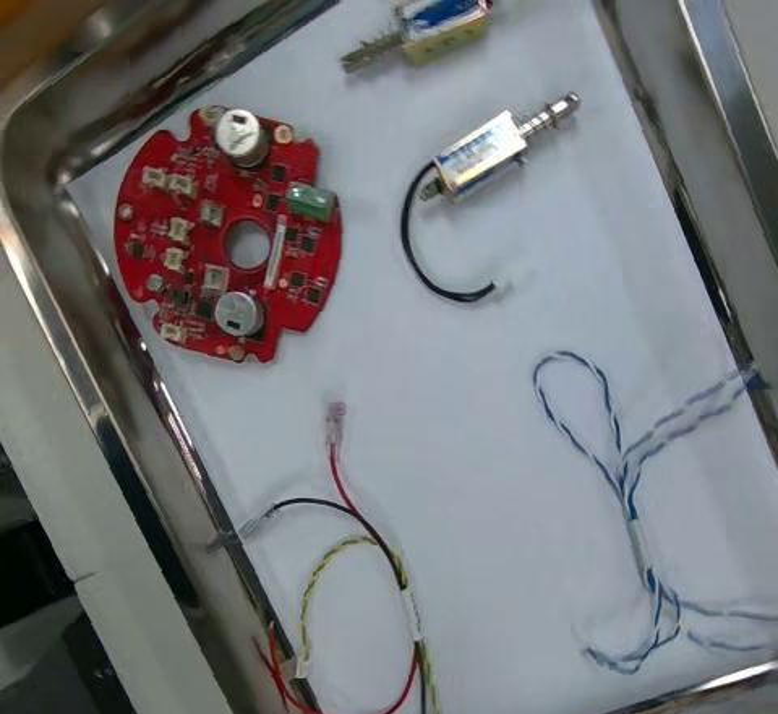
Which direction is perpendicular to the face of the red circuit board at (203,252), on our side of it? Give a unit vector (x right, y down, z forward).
[-0.02, 0.00, -1.00]
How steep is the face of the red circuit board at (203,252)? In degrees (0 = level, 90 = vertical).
10 degrees.
